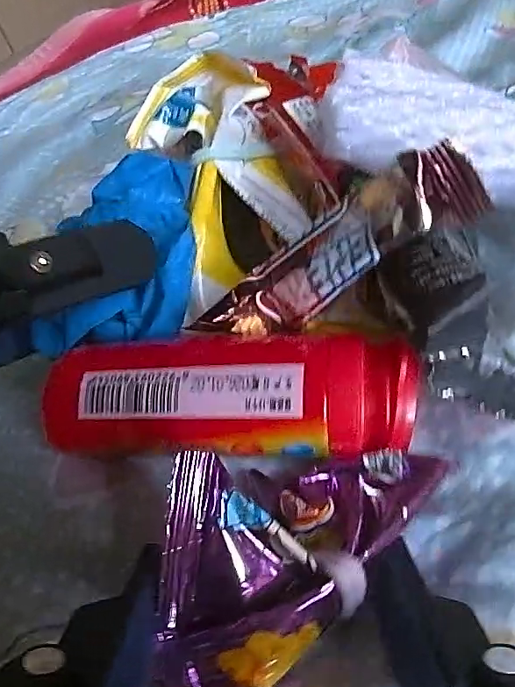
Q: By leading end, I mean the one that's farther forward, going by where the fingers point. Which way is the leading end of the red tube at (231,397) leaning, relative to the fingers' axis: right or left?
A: left
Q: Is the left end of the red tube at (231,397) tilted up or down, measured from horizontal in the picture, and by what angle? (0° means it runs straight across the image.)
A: 1° down
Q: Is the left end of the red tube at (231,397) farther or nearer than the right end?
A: farther
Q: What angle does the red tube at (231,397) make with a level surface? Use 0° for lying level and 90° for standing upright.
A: 1°
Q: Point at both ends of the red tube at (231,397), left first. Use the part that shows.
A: (42,402) and (421,395)
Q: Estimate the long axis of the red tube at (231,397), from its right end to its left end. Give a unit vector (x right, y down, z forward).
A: [-0.96, 0.04, 0.28]
